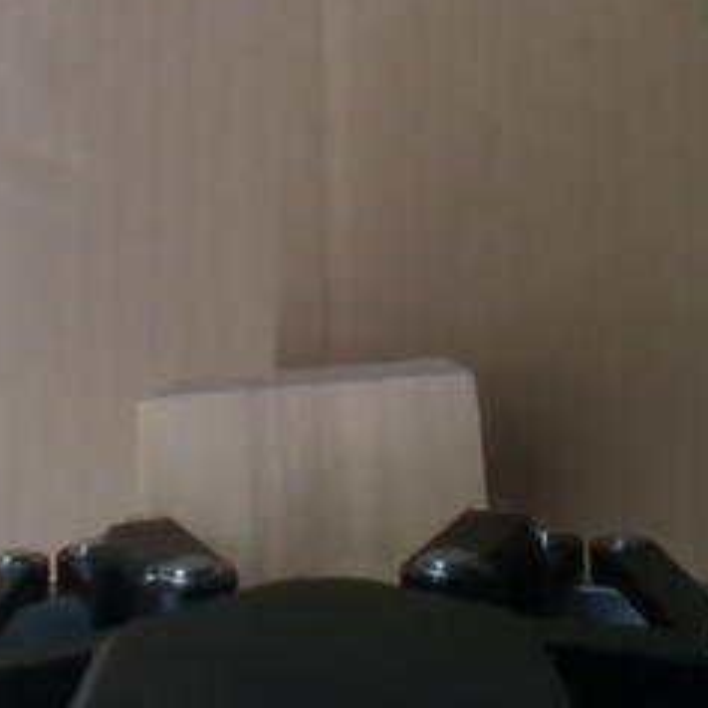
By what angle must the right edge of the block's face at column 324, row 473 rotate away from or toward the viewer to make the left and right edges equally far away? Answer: 0°
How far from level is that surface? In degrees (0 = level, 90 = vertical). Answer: 5°
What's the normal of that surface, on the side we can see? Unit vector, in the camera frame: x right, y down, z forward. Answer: x=0.03, y=-0.09, z=-1.00
